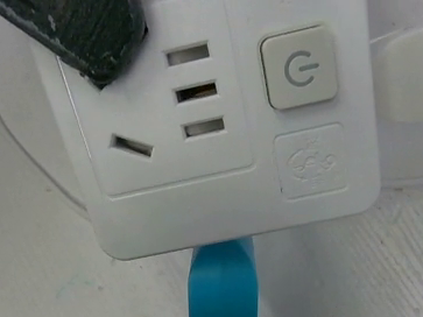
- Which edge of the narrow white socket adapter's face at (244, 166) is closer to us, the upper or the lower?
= the upper edge
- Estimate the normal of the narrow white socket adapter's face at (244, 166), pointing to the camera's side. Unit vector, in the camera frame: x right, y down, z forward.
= x=-0.04, y=0.18, z=-0.98
